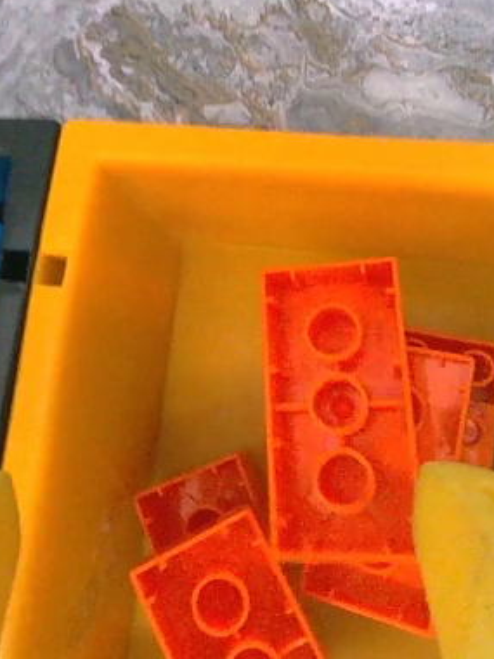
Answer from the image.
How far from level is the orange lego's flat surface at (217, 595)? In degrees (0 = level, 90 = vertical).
4 degrees
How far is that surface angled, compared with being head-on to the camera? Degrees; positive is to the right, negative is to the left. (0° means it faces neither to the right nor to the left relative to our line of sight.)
-8
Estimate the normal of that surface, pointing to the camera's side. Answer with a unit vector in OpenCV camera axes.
[-0.09, -0.07, -0.99]
